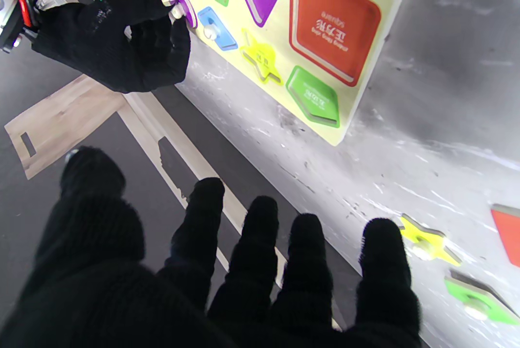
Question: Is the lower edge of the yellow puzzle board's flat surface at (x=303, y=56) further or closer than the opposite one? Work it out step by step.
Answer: Normal (right, down, forward): (-0.72, 0.64, -0.25)
Result: Further.

